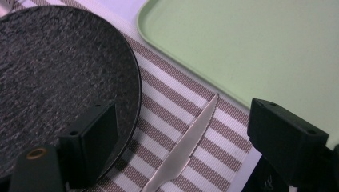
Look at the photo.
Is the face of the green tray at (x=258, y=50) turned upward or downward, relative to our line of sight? Up
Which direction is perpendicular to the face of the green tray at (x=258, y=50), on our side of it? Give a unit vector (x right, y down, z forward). (-0.03, -0.23, -0.97)
